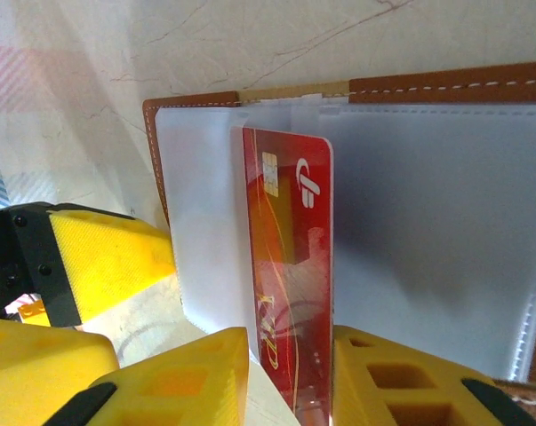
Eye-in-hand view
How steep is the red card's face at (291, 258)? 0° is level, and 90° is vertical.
18 deg

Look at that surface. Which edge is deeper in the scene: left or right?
left

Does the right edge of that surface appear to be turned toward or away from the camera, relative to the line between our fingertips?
toward

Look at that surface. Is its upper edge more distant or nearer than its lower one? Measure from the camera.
nearer

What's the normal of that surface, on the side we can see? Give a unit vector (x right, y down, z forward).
x=-0.88, y=0.17, z=-0.44

